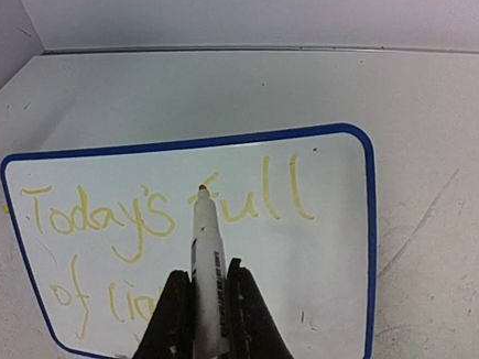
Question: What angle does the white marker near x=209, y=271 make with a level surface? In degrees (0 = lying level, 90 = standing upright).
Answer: 24°.

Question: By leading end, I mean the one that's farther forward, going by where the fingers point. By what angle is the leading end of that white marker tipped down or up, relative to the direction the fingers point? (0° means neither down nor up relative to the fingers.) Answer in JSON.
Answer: {"direction": "down", "degrees": 14}

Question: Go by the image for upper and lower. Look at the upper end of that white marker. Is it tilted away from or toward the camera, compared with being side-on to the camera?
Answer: Away.

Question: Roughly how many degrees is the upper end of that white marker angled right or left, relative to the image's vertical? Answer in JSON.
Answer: {"direction": "left", "degrees": 2}

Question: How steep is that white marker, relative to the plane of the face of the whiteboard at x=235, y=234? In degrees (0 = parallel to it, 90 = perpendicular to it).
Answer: 73°.

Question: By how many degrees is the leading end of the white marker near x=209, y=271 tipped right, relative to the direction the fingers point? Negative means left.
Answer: -1

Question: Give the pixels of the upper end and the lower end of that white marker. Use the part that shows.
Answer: x=206, y=185 and x=213, y=358

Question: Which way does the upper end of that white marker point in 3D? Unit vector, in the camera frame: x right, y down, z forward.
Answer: [-0.10, -0.42, 0.90]

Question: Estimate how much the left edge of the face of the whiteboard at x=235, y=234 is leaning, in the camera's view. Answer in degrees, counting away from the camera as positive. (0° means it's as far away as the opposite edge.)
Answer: 10

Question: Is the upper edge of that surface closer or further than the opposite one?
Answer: Closer.

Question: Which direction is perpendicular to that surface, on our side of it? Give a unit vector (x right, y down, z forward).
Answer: [-0.15, 0.29, -0.95]

